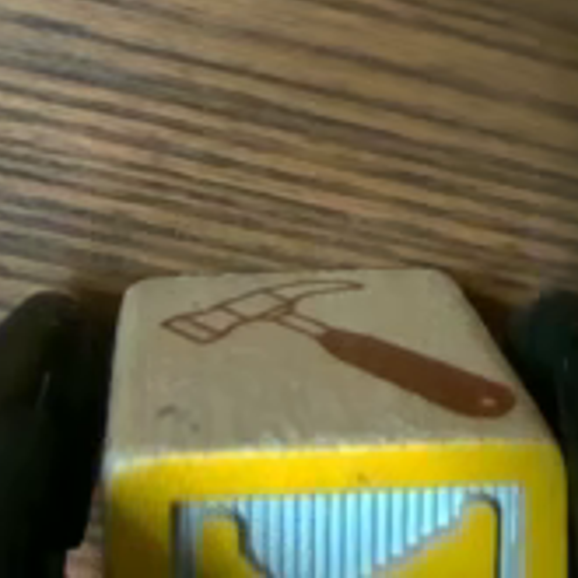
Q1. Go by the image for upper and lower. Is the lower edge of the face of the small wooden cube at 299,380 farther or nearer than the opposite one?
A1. nearer

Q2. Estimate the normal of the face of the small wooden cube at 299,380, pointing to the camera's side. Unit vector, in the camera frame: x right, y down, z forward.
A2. (0.00, -0.93, -0.37)

